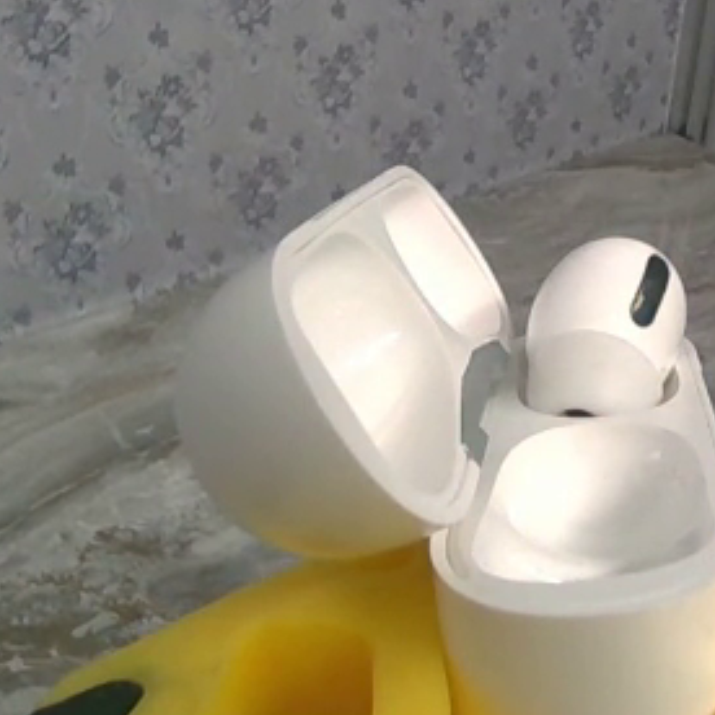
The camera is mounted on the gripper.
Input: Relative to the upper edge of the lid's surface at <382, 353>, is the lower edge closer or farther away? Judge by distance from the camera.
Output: closer
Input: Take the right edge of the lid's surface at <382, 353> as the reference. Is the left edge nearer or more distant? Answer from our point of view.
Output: nearer
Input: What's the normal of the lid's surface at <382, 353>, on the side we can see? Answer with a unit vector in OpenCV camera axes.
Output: x=0.67, y=-0.52, z=-0.54
